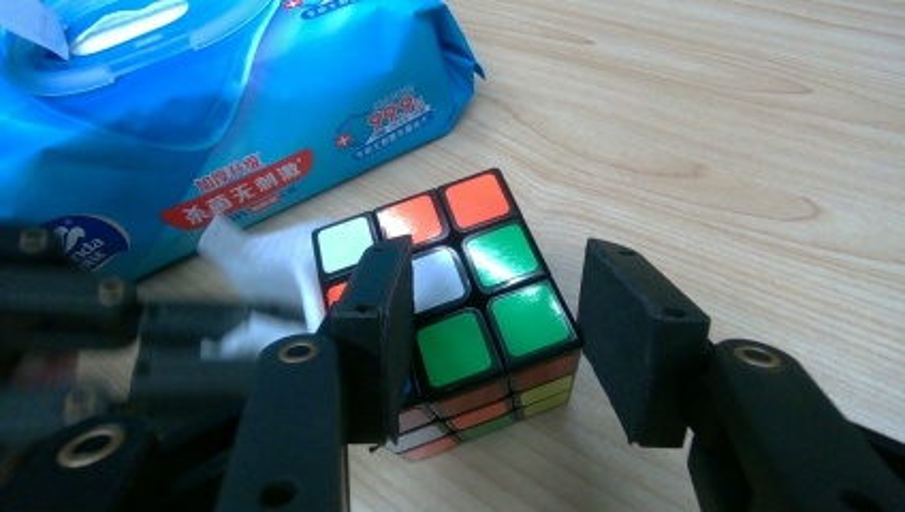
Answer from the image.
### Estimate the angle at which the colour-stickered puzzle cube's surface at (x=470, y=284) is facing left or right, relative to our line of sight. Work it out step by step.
Normal (right, down, forward): x=-0.12, y=-0.42, z=-0.90
Result: 5 degrees left

